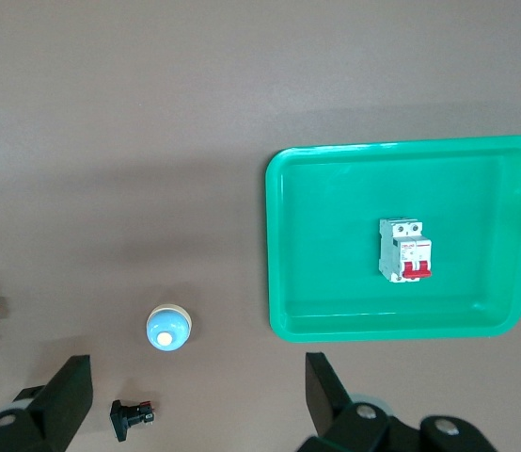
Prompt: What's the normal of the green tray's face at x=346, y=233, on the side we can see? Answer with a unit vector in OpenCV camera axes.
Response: x=0.06, y=0.24, z=-0.97

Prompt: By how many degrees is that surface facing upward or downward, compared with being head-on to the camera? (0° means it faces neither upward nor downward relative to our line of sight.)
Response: down by 15 degrees

